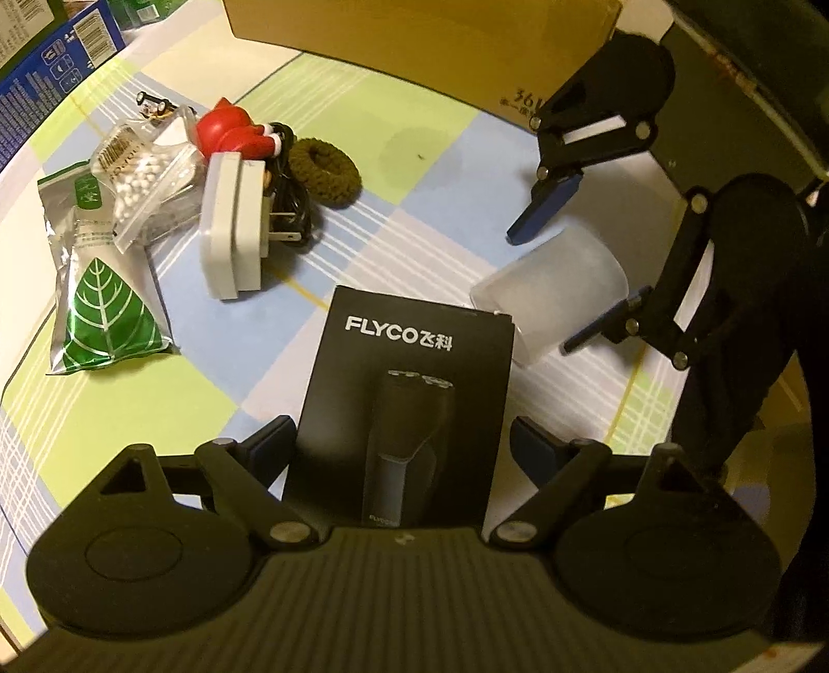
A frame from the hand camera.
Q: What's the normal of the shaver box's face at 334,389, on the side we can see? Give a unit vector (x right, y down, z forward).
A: x=0.00, y=-0.32, z=-0.95
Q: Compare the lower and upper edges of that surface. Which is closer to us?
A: The lower edge.
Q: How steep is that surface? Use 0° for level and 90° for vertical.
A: 5 degrees.
